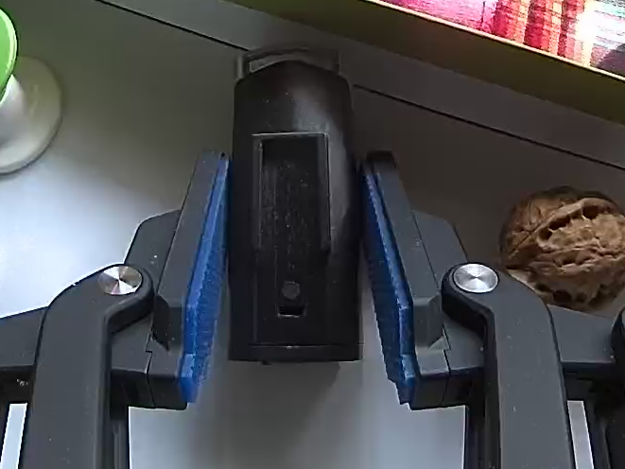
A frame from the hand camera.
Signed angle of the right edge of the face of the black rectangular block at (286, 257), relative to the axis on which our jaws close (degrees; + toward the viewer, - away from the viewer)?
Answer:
4
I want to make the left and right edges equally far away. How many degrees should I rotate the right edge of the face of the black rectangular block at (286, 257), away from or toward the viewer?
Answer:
Turn it 4° away from the viewer.
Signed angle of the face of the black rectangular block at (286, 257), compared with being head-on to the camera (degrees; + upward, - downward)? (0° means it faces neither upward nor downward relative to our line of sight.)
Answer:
4
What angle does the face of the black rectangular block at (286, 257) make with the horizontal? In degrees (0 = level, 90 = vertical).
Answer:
7°.
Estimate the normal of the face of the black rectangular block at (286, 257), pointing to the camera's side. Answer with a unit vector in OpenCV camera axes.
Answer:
[-0.02, -0.11, -0.99]
